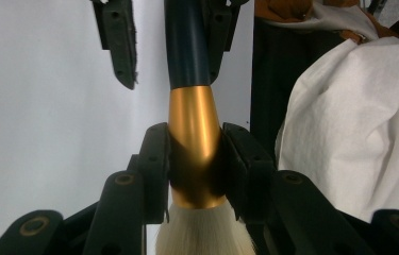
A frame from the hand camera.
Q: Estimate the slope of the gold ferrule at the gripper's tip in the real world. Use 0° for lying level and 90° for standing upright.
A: 5°
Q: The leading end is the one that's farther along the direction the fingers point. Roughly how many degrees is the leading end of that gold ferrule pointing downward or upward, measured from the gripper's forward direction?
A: up by 68°
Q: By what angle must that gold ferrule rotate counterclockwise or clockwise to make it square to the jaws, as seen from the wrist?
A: turn it CW by 2°
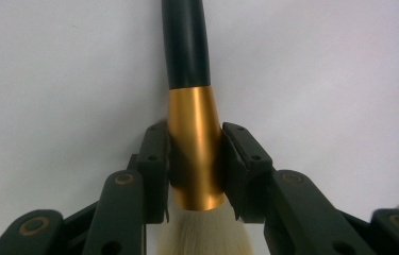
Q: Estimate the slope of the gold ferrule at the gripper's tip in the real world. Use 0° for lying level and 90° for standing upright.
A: 6°
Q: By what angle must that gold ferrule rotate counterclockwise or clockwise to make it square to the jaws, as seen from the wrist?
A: turn it CW by 4°
